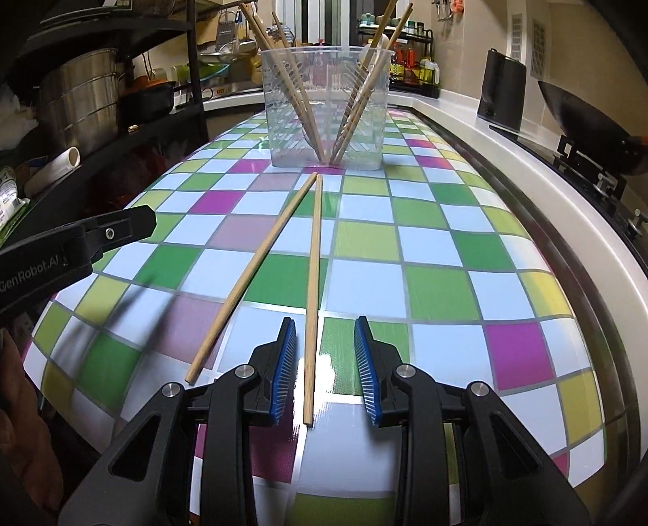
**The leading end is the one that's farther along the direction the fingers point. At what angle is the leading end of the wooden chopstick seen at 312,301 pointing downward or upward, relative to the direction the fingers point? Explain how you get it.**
Ends: upper 319,174; lower 308,426
Axis, lower to upper (right, down, forward): x=0.01, y=-0.69, z=0.72
Fingers: x=0.00, y=-0.25, z=0.97
Result: Up by 29 degrees.

